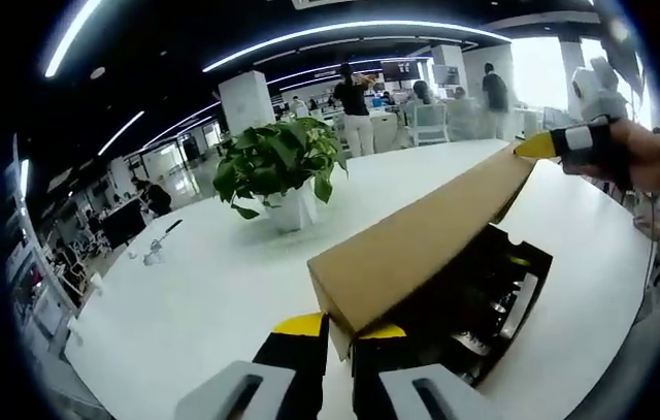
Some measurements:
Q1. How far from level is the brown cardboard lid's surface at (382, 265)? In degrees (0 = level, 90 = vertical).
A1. 16°.

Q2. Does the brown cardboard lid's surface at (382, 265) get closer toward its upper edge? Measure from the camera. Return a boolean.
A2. False

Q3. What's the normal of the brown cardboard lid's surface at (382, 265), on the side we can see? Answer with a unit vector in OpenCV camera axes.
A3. (-0.21, -0.70, -0.68)

